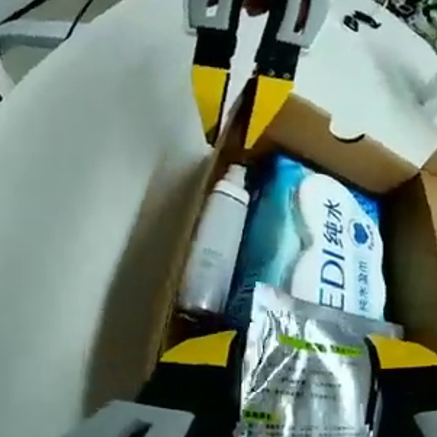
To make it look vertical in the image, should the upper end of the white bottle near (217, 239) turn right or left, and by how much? Turn it 15° left.
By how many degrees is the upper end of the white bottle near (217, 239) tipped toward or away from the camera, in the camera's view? 33° away.
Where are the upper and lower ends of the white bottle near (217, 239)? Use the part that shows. (238, 164) and (199, 314)
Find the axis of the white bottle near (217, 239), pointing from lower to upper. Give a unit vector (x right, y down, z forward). (0.23, -0.79, 0.56)
